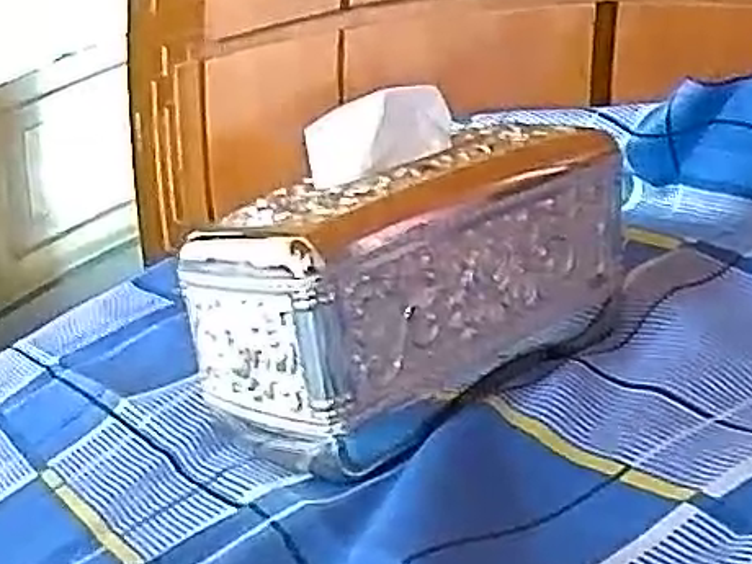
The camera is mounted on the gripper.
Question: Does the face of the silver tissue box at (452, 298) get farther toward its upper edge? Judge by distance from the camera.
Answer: no

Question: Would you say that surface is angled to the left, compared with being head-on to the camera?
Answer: no

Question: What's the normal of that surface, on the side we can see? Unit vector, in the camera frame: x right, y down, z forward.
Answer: [0.57, 0.10, -0.82]

